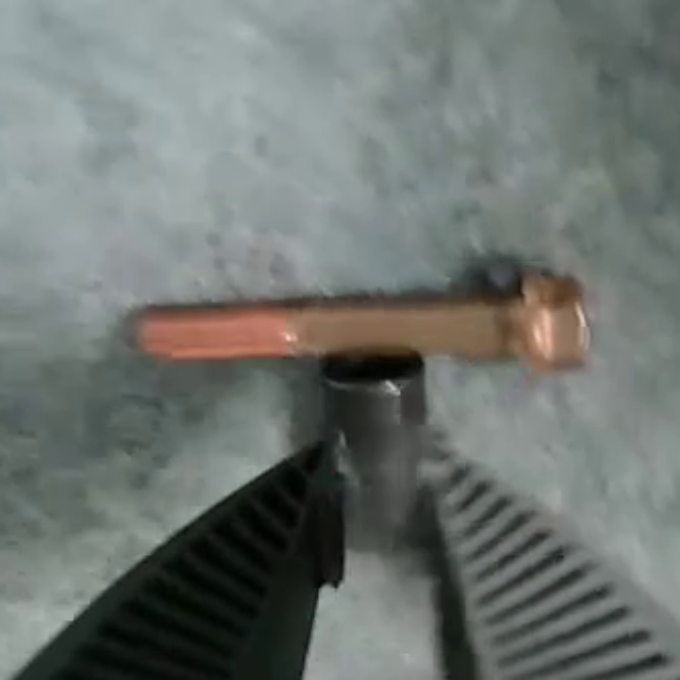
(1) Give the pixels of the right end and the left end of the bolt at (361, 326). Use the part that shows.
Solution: (588, 318) and (128, 335)
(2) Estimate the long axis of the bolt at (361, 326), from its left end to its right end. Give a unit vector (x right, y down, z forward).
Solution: x=0.98, y=-0.03, z=-0.18
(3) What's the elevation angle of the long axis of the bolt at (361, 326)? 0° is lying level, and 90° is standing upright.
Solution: 3°.
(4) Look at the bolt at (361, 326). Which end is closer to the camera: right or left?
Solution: Right.
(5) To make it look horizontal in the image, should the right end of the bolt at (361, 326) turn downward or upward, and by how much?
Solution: Turn it down by 2°.
